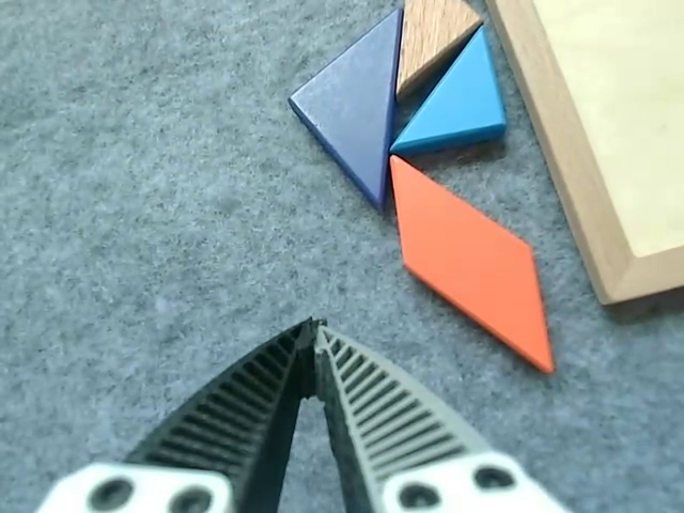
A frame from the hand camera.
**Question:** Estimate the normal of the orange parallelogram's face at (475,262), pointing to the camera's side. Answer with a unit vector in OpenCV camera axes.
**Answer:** (-0.22, -0.16, -0.96)

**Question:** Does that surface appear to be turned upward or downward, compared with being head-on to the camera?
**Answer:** up

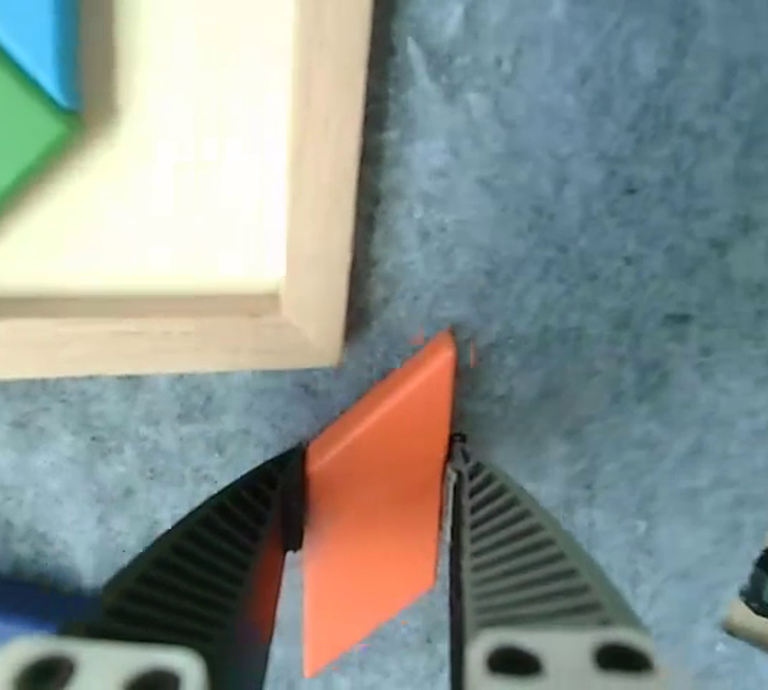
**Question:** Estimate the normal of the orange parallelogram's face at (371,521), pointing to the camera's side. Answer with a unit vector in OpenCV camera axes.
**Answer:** (0.19, 0.43, -0.88)

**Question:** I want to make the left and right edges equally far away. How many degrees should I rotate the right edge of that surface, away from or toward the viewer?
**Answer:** turn it toward the viewer by 13°

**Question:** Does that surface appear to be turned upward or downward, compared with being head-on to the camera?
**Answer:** down

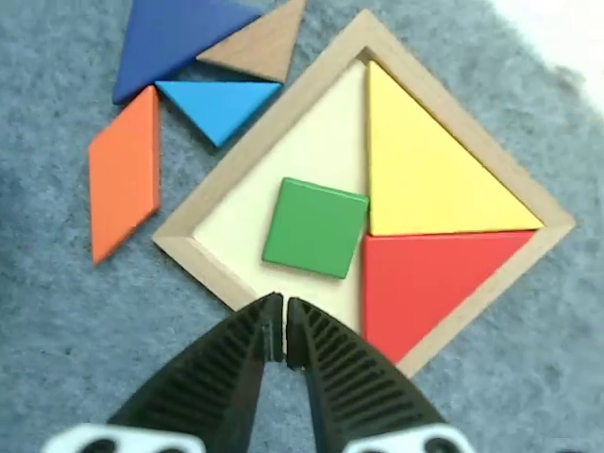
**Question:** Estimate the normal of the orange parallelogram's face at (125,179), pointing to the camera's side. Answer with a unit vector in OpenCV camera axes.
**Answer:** (-0.02, 0.15, -0.99)

